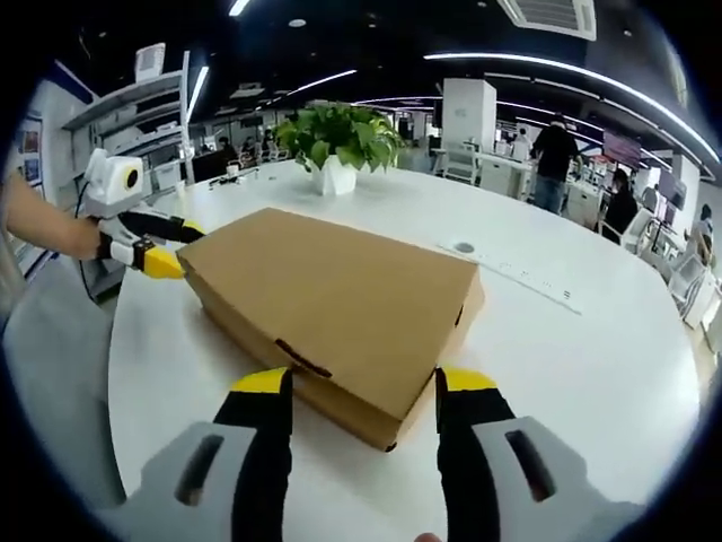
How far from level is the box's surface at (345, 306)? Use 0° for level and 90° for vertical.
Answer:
2°
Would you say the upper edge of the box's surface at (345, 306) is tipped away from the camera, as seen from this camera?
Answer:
yes
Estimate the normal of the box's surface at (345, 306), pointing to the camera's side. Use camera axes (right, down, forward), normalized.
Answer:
(-0.05, -0.82, -0.57)
